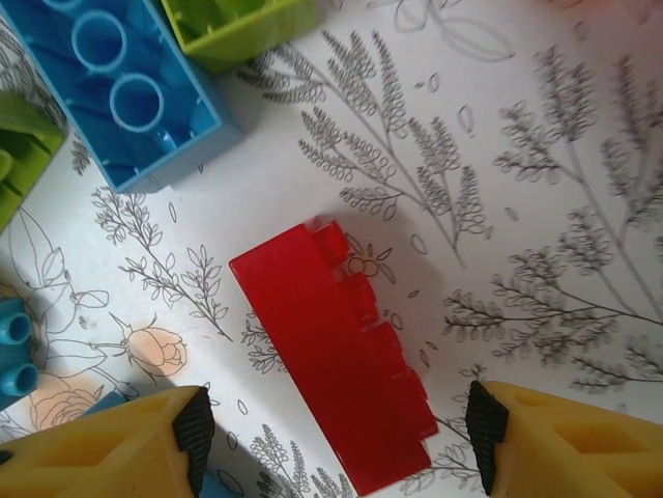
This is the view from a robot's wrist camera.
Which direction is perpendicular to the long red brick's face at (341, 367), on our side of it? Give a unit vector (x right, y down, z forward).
(-0.05, 0.14, -0.99)
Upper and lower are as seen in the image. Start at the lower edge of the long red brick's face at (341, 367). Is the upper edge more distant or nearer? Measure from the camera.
nearer
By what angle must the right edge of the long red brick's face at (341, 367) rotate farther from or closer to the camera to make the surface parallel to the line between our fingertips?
turn it 3° farther from the camera
